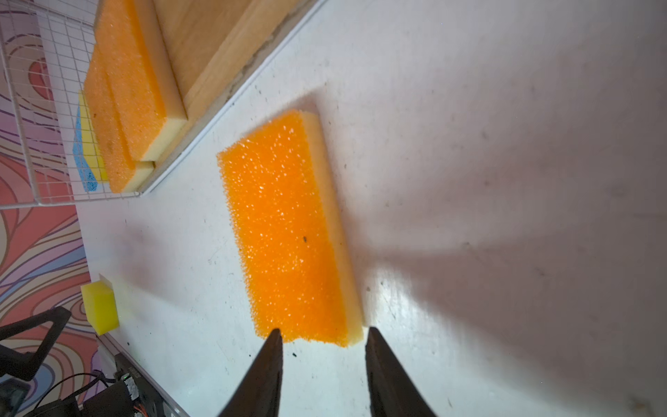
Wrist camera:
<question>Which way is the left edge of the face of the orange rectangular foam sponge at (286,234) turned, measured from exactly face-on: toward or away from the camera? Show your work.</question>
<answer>Normal (right, down, forward): (-0.52, 0.13, -0.84)
Result: Away from the camera</answer>
